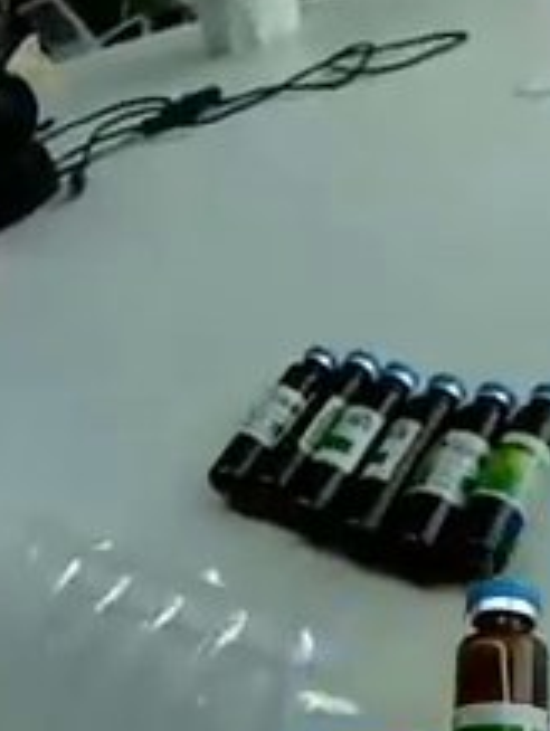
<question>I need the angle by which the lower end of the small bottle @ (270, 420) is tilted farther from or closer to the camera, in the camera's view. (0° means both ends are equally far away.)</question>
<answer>25 deg closer</answer>
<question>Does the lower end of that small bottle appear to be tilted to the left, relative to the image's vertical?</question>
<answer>yes</answer>
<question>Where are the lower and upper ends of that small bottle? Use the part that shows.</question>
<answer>(215, 489) and (327, 351)</answer>
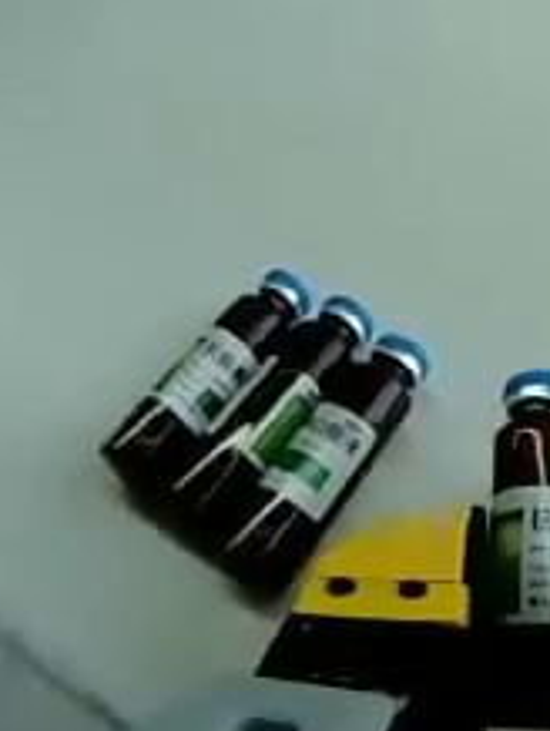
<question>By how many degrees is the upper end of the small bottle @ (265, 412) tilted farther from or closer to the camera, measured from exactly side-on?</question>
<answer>19 deg farther</answer>
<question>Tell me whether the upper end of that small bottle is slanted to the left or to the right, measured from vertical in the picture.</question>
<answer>right</answer>
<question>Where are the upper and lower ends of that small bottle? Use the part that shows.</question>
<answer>(356, 302) and (176, 523)</answer>
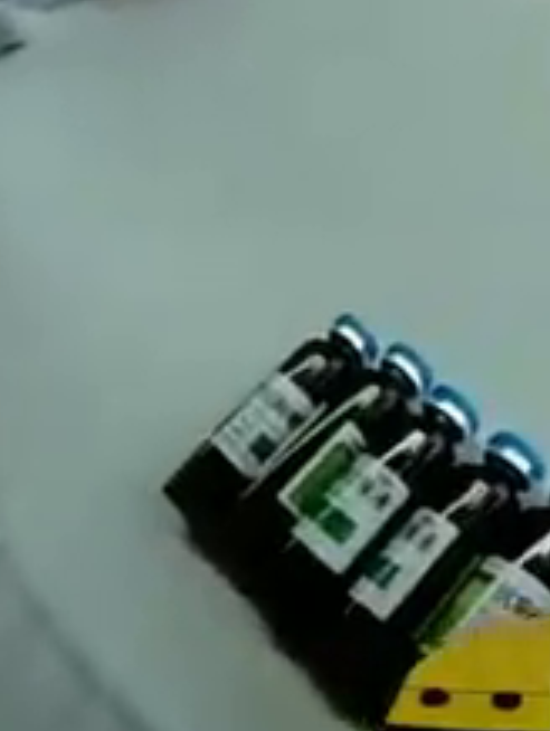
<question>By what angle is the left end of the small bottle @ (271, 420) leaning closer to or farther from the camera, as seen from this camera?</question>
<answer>9 deg closer</answer>
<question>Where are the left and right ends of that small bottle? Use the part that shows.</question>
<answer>(180, 511) and (366, 331)</answer>
